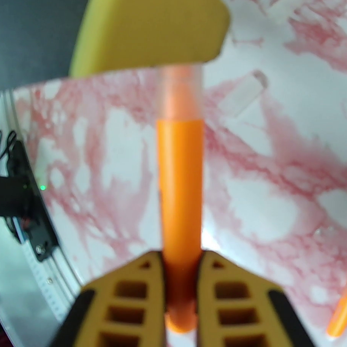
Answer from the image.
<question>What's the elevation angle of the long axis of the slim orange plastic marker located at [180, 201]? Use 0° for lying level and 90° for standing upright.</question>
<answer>14 deg.</answer>
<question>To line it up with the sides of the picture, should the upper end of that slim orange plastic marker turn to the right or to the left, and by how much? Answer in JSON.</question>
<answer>{"turn": "none", "degrees": 0}</answer>
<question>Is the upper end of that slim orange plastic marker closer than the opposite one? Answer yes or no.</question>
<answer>Yes.</answer>
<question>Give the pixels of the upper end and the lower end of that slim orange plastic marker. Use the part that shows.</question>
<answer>[180, 65] and [181, 332]</answer>
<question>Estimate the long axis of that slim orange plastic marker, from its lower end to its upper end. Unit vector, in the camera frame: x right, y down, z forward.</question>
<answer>[0.00, -0.97, -0.23]</answer>
